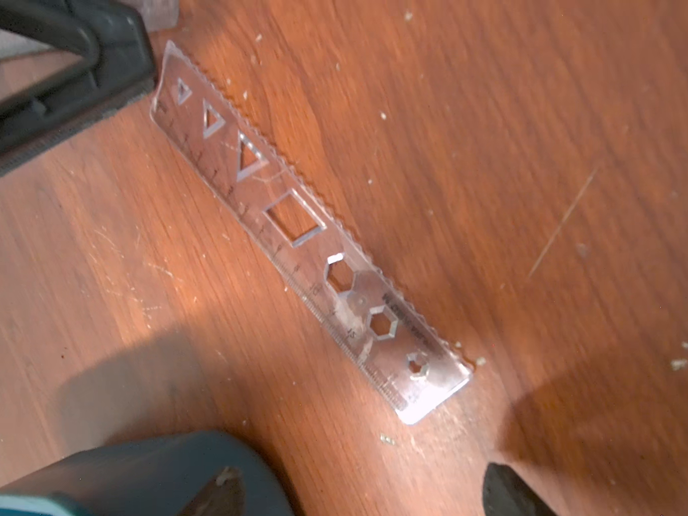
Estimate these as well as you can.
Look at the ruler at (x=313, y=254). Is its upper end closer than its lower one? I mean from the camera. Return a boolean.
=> false
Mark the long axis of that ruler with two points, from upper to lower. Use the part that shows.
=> (x=147, y=61) and (x=443, y=406)
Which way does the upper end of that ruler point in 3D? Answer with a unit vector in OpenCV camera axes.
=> [-0.65, -0.70, 0.29]
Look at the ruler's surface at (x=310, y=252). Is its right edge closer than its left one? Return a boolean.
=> true
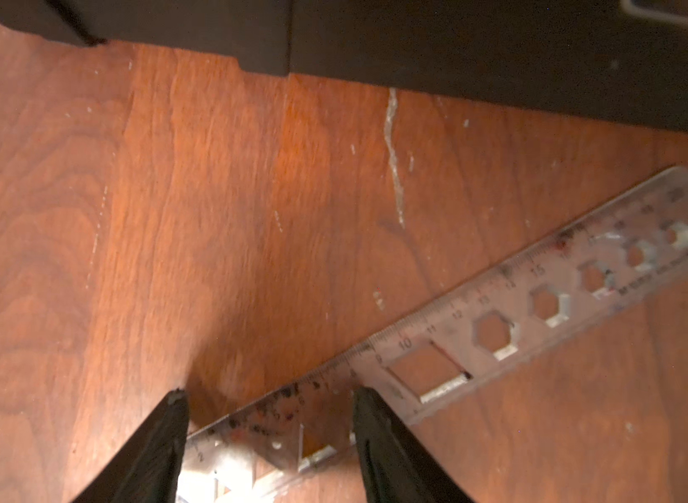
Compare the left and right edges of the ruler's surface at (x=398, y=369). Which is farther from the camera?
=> right
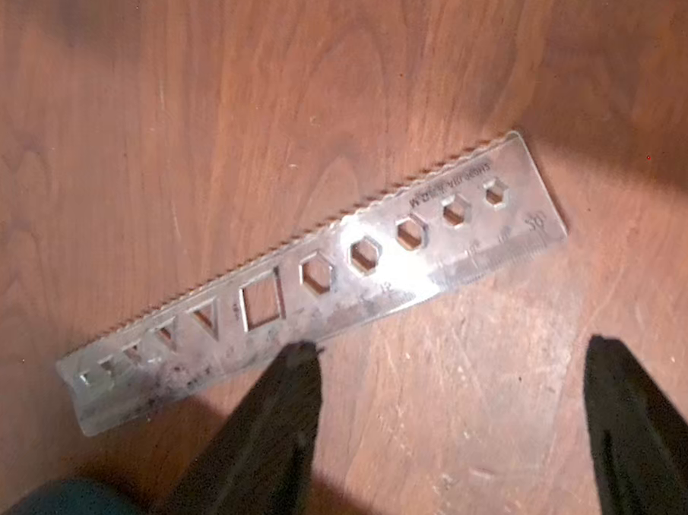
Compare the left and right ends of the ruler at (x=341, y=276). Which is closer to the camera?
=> right
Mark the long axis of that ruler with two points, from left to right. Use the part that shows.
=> (x=62, y=401) and (x=547, y=183)
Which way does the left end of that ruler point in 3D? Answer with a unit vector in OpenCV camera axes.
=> [-0.74, 0.30, 0.60]
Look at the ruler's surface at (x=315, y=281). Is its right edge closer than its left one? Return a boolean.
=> true
